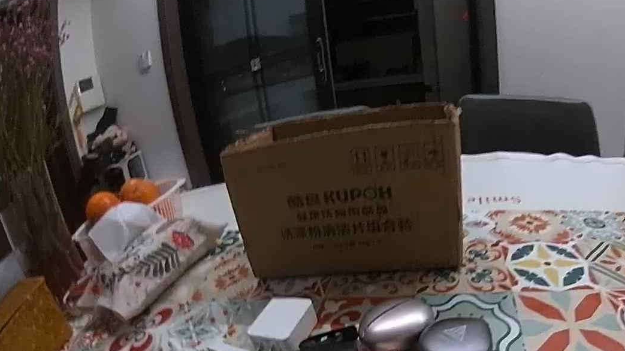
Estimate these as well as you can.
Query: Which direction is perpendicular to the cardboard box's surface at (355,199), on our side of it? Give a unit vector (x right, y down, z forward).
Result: x=-0.28, y=0.33, z=-0.90
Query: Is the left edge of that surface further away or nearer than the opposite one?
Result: further away
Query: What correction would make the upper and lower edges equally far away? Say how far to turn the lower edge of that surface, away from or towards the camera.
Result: turn it 23° towards the camera
